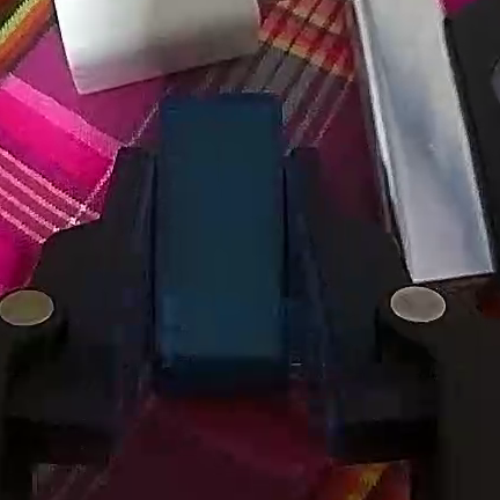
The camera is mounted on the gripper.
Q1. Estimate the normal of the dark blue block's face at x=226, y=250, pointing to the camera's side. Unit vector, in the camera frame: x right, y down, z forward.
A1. (0.04, -0.43, -0.90)

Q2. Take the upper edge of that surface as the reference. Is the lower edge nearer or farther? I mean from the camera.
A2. nearer

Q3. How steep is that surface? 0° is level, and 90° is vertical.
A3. 10°

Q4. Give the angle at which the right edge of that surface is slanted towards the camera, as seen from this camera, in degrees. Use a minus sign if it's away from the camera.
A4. -1

